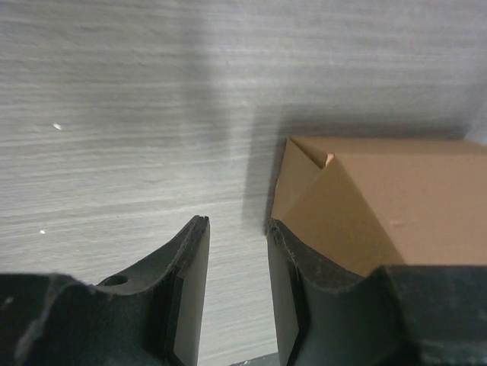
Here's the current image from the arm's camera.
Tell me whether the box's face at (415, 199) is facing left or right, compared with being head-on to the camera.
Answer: Right
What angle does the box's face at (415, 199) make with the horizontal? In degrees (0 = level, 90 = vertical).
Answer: 73 degrees
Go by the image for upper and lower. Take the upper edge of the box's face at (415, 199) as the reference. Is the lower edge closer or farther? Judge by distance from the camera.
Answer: Closer
